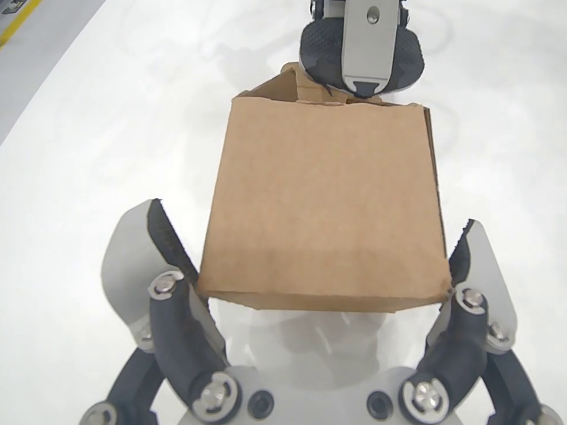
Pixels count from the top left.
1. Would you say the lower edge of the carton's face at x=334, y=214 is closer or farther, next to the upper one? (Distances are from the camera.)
closer
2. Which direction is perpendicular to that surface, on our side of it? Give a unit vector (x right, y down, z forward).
[-0.11, -0.41, -0.91]
